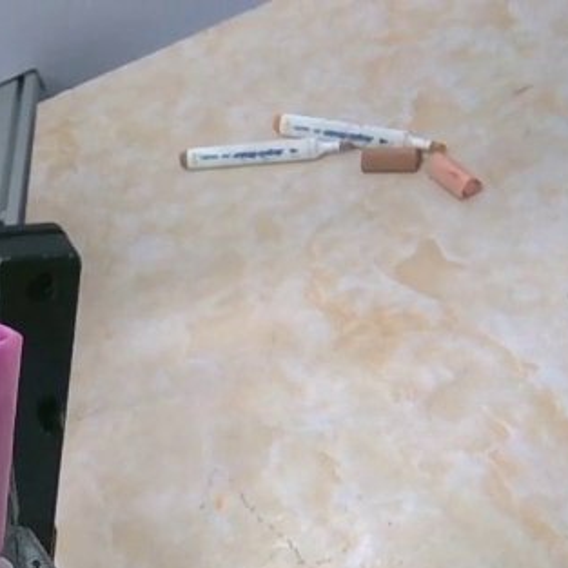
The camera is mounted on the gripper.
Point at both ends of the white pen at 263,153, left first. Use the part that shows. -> 180,160 and 351,145
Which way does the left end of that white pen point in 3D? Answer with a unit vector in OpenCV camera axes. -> x=-0.95, y=-0.04, z=0.30
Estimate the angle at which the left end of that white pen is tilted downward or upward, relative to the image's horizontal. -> 5° down.
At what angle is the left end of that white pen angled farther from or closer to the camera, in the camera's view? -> 19° farther.
